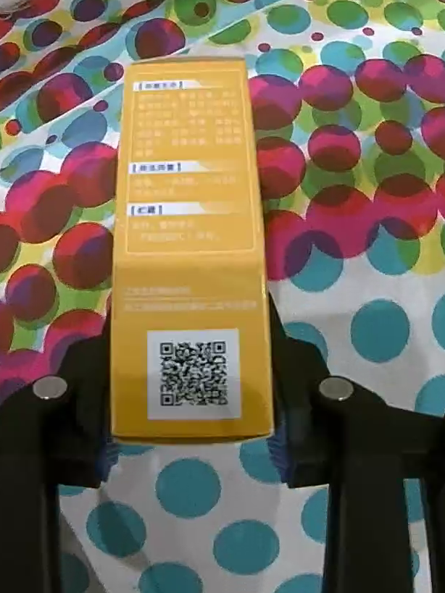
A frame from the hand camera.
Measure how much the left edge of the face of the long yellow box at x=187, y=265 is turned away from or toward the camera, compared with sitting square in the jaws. away from the camera by 3 degrees
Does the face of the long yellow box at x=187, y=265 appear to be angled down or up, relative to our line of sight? up
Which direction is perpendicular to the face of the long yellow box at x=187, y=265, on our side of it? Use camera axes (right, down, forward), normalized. x=0.03, y=-0.18, z=-0.98
